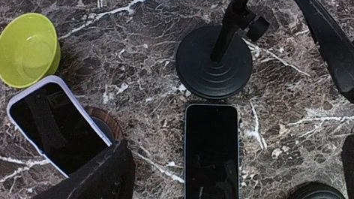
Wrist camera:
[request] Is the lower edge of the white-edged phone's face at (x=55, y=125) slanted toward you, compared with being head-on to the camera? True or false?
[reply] false
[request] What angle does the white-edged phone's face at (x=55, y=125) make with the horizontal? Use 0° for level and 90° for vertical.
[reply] 47 degrees
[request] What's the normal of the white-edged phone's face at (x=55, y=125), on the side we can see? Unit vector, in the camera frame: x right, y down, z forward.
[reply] [0.36, 0.47, -0.80]
